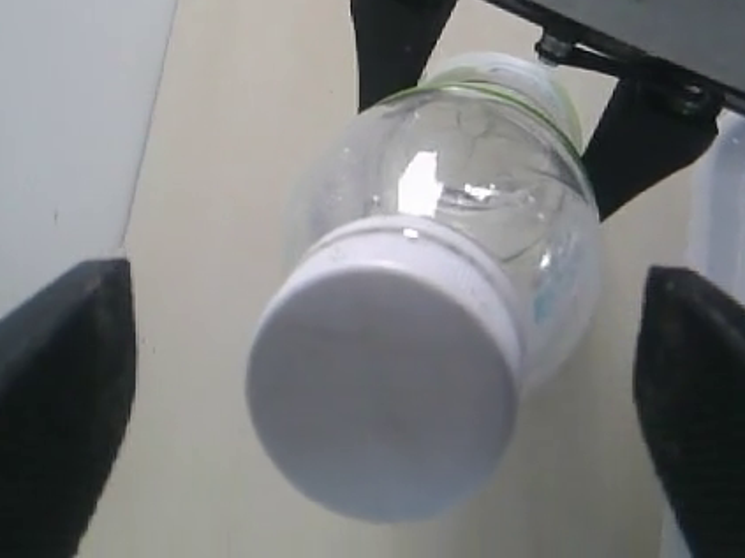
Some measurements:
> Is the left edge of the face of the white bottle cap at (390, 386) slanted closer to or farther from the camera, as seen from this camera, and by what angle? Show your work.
Normal (right, down, forward): x=-0.23, y=0.33, z=-0.91
Result: 13° farther.
